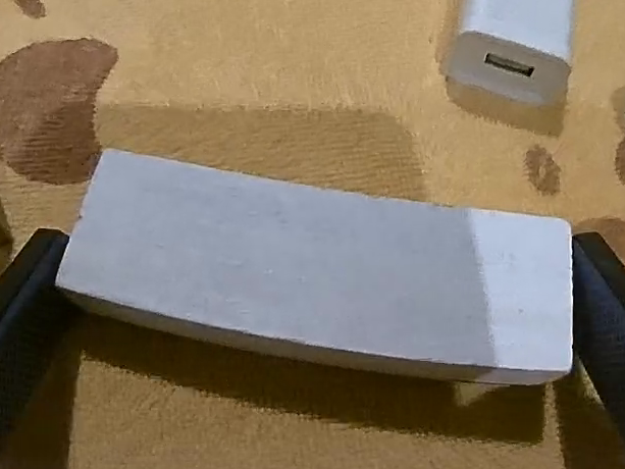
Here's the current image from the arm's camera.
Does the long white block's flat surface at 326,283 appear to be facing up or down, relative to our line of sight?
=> up
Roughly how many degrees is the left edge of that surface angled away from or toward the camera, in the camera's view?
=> 3 degrees toward the camera
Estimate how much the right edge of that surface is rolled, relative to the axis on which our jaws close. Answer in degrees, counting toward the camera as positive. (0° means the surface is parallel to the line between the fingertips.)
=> -2
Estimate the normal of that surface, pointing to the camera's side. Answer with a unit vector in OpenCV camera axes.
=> x=0.04, y=-0.41, z=-0.91
